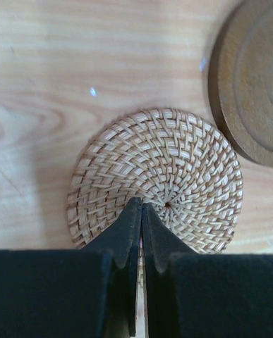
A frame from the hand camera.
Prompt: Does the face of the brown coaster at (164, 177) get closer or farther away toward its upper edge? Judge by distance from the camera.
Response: closer

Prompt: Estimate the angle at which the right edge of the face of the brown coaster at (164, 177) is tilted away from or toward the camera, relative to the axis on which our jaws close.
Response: 16° away from the camera

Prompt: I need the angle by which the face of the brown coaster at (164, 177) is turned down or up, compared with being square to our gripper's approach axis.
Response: 41° up

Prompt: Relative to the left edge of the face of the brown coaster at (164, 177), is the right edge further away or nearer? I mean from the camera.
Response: further away

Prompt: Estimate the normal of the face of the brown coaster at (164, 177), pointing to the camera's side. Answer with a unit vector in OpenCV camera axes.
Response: x=0.25, y=0.15, z=-0.96

